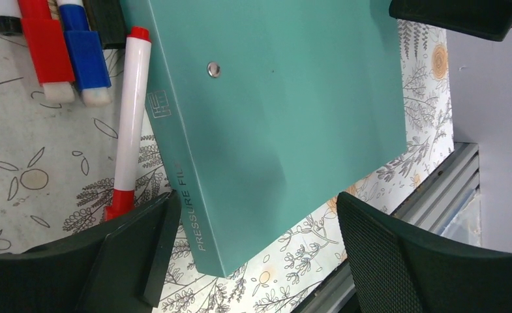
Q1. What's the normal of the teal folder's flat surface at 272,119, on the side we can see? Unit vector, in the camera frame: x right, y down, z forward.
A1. [0.63, 0.07, -0.78]

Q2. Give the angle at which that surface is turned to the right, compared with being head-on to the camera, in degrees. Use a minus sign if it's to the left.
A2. 42

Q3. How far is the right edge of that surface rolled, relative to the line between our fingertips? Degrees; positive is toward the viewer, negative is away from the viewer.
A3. -40

